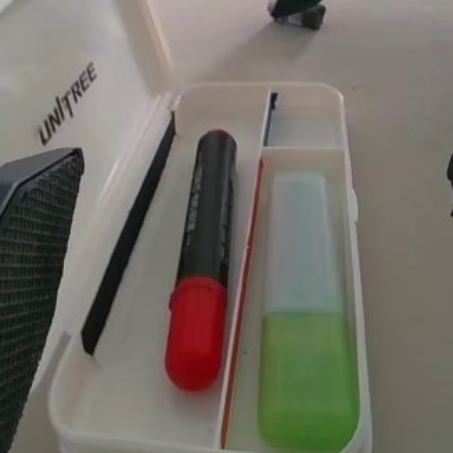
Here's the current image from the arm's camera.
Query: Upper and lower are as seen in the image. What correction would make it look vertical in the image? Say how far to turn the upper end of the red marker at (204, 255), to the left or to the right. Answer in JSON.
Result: {"turn": "left", "degrees": 7}
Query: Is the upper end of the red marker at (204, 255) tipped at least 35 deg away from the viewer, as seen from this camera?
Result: yes
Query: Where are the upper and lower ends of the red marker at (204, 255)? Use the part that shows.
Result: (218, 130) and (188, 391)
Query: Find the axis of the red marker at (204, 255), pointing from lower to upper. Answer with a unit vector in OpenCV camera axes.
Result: (0.05, -0.70, 0.71)
